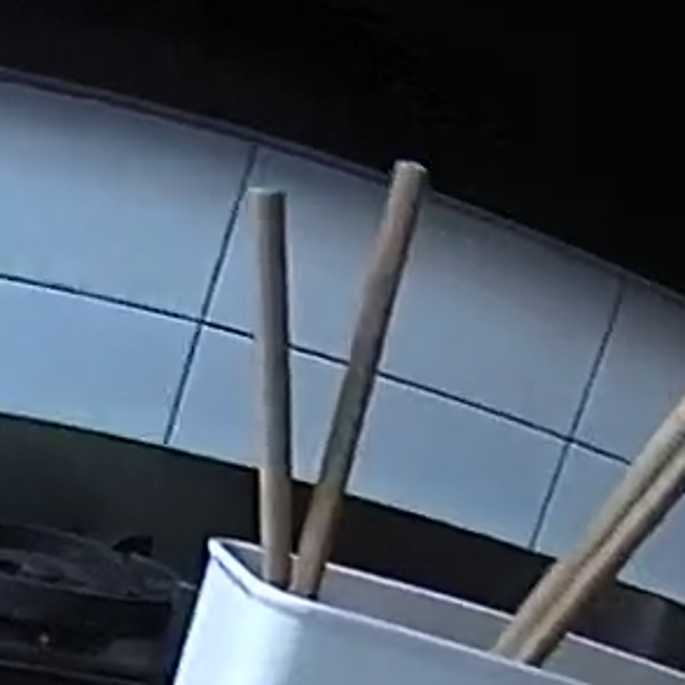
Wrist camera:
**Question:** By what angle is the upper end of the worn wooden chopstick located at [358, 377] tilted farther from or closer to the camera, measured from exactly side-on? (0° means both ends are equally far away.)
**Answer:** closer by 2 degrees

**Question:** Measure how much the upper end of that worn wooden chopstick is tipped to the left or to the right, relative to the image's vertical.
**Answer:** right by 14 degrees

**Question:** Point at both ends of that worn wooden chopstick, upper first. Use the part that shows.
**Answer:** [412, 163] and [303, 595]

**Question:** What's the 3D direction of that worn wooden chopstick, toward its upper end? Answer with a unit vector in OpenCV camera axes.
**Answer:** (0.24, -0.97, -0.01)

